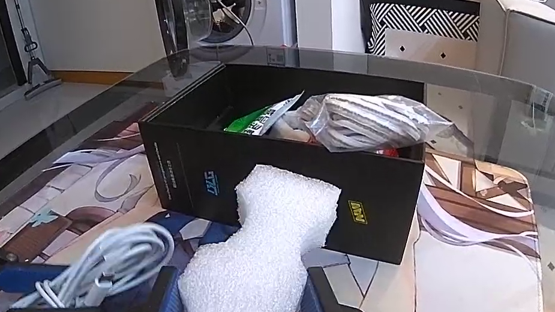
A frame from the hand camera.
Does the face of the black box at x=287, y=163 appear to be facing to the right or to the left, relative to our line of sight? left
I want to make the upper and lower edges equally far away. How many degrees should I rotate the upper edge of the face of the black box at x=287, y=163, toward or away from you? turn it away from me by 35 degrees
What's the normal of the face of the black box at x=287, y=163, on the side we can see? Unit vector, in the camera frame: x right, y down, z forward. x=-0.36, y=0.53, z=-0.77
